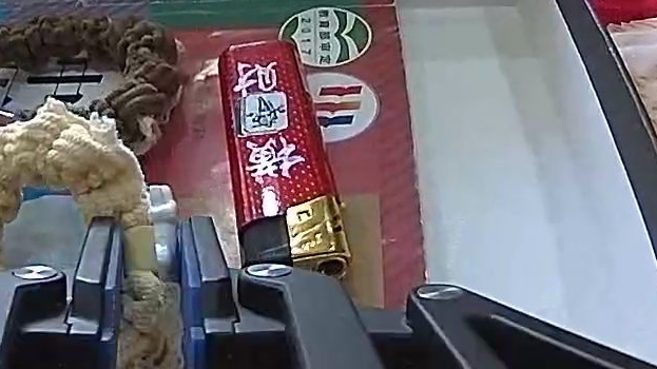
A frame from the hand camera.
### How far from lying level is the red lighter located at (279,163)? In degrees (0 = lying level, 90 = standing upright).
2 degrees.

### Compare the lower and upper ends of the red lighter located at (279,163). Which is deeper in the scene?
The upper end.

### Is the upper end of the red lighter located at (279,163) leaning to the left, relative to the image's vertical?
Yes.

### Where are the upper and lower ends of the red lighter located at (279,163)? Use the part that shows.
(249,42) and (307,284)

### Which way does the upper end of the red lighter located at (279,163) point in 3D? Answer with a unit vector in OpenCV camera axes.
[-0.22, -0.73, 0.64]

